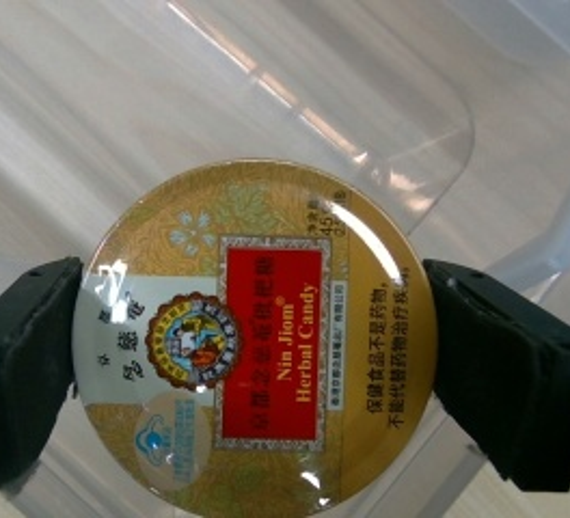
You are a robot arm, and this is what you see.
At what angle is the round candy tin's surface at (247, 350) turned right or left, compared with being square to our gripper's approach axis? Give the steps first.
Normal (right, down, forward): [0.17, -0.04, -0.98]
Fingers: [-0.16, -0.31, 0.94]
Result: 0 degrees
